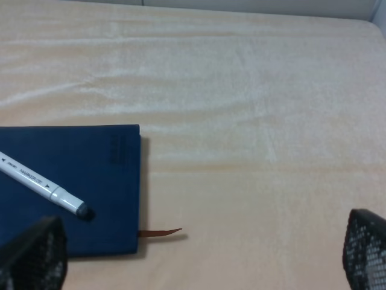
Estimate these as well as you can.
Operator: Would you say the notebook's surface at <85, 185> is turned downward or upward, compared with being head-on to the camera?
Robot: up
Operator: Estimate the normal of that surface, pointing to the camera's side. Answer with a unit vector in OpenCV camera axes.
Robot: x=0.06, y=-0.60, z=-0.80
